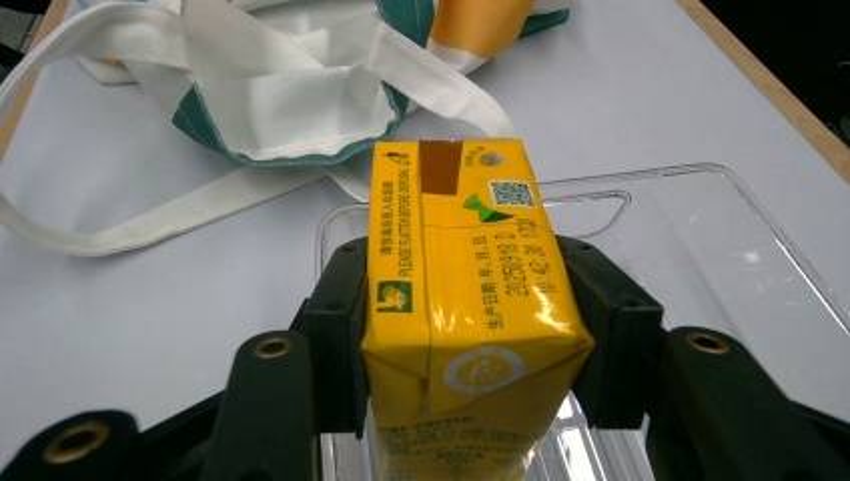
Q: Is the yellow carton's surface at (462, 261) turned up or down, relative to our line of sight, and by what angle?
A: Up by 35°
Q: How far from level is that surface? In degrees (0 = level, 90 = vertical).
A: 6°
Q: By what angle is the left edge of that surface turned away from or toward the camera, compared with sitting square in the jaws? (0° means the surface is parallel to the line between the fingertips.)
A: 0°
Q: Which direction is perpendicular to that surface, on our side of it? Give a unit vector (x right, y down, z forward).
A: [0.01, -0.61, -0.79]
